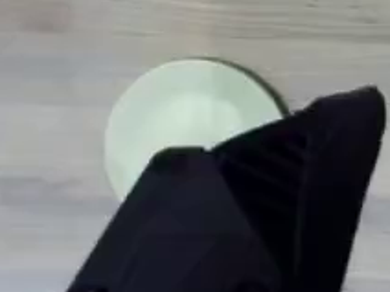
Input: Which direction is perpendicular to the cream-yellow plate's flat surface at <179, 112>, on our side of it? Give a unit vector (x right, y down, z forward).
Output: (-0.50, 0.21, -0.84)
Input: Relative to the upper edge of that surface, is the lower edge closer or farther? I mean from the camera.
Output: farther
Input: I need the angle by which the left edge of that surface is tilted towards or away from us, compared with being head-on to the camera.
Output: away from us by 32 deg
